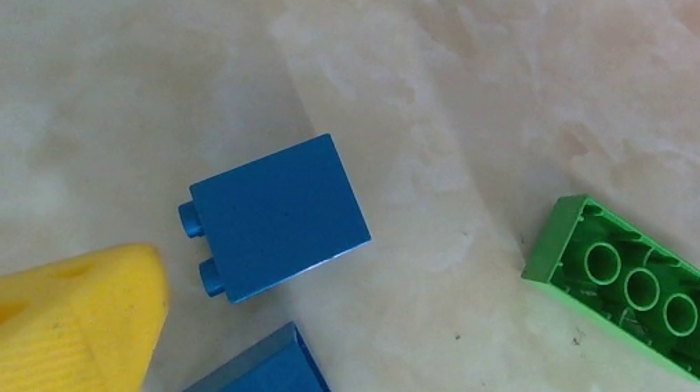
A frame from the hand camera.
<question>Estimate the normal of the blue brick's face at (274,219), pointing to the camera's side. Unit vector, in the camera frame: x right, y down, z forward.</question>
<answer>[0.11, -0.06, -0.99]</answer>
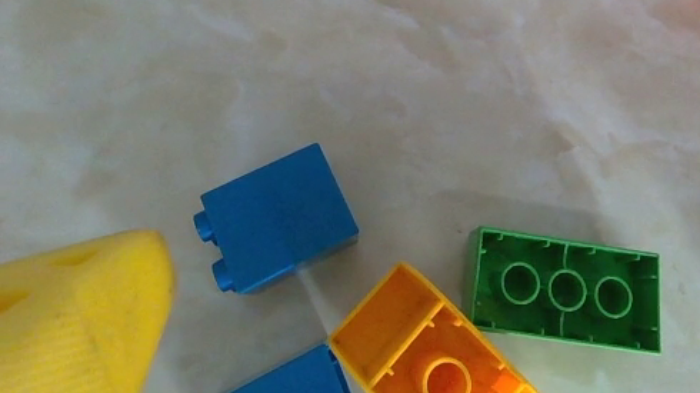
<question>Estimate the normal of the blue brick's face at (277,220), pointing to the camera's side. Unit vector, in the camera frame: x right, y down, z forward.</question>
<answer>[-0.01, -0.18, -0.98]</answer>
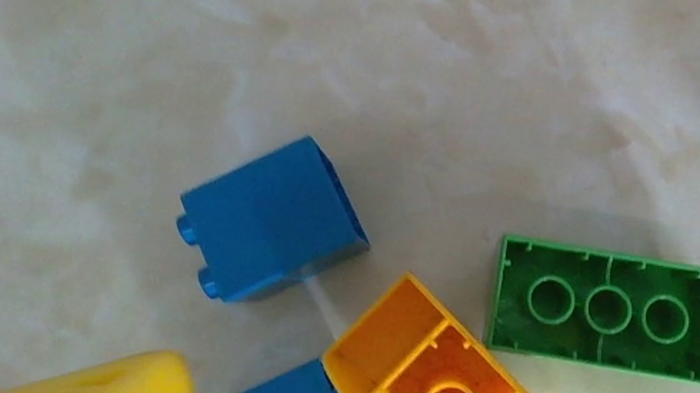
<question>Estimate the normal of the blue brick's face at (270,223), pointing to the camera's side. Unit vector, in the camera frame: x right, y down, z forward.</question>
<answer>[-0.16, -0.19, -0.97]</answer>
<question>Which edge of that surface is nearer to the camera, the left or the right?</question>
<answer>right</answer>
